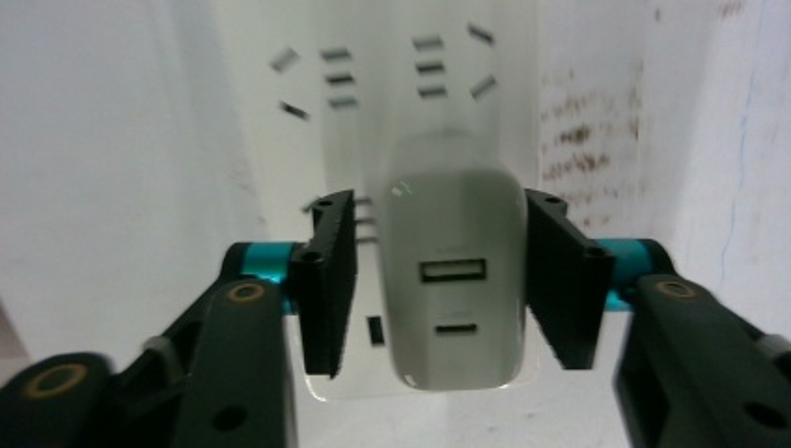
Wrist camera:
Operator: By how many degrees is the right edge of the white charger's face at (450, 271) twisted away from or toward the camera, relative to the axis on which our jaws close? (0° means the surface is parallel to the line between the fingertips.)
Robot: toward by 3 degrees
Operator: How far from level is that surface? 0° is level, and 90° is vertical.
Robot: 6 degrees
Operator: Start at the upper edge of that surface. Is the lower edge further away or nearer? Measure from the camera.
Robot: further away
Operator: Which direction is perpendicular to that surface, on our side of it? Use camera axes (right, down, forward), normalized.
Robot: x=-0.05, y=0.24, z=-0.97
